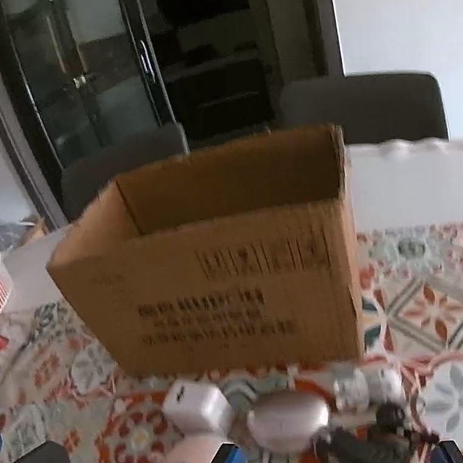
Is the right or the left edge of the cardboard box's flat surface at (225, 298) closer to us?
The right edge.
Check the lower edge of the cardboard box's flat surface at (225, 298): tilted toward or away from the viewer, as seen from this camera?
Away from the viewer.
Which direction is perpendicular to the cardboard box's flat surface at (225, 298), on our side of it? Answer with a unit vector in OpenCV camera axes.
[-0.20, 0.58, -0.79]
